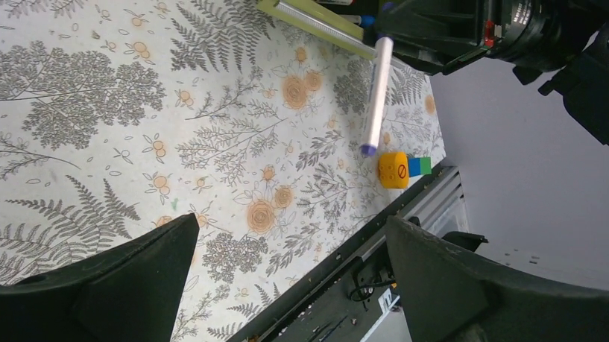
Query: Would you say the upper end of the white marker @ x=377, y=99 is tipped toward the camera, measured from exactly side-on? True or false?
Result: false
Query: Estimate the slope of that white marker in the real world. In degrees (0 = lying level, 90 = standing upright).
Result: 2°
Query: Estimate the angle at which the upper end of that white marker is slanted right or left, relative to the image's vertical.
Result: 9° right
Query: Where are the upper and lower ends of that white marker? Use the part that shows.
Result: x=386, y=37 and x=368, y=156
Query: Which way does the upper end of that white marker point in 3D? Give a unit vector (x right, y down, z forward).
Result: x=0.18, y=-0.97, z=0.15
